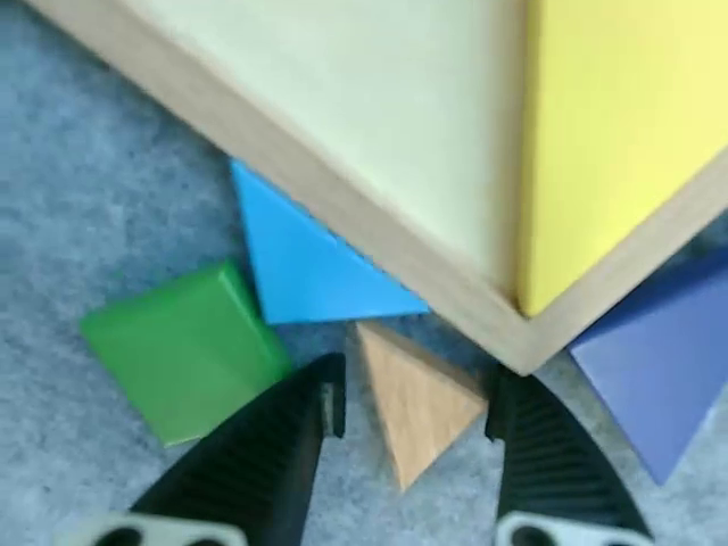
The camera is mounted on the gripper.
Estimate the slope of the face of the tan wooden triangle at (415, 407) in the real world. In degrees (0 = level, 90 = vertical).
7°

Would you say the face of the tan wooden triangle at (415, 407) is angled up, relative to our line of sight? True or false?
false

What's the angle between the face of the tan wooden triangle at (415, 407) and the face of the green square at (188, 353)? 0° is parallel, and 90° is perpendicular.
6°

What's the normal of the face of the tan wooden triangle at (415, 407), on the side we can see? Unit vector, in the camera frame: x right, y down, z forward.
[-0.02, 0.34, -0.94]

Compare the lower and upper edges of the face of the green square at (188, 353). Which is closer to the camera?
upper

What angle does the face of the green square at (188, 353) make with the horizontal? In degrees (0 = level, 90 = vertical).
1°

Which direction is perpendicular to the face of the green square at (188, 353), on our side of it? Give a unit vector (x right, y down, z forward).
[-0.03, 0.44, -0.90]

